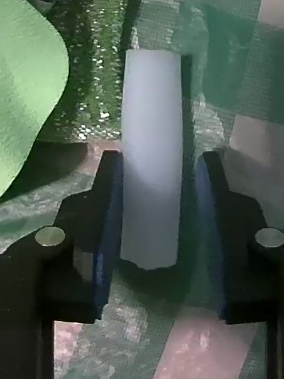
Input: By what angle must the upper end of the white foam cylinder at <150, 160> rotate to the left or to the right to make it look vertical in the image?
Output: turn it 1 degree left
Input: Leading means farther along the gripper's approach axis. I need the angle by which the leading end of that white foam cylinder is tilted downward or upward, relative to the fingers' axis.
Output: 61 degrees up
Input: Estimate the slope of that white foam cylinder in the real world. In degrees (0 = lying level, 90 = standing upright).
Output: 4 degrees
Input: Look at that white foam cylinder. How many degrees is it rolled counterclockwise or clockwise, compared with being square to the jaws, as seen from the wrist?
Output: 0 degrees
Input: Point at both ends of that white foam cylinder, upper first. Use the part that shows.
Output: <152, 49> and <149, 270>
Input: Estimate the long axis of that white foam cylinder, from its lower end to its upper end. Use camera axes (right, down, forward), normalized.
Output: (0.01, -1.00, -0.07)
